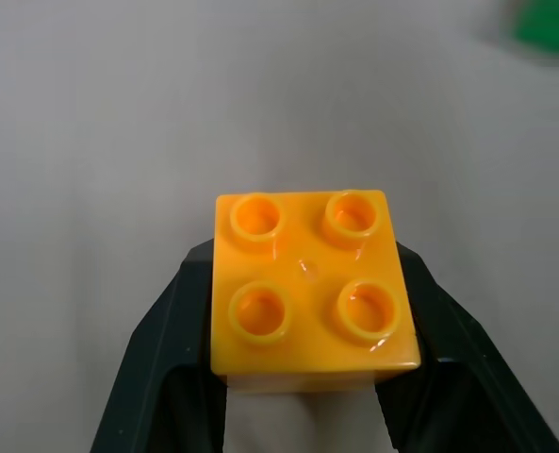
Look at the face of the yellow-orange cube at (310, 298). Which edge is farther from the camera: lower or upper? Upper
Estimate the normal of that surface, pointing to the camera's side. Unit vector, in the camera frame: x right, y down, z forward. x=0.02, y=-0.48, z=-0.87
